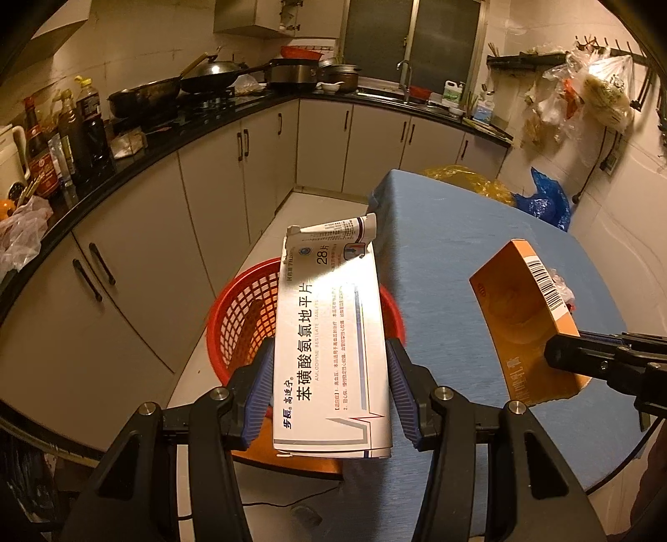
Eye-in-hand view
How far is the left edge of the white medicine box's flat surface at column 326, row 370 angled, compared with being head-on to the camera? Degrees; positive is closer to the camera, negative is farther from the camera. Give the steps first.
Normal (right, down, forward): [0.01, -0.55, -0.84]
Result: -1
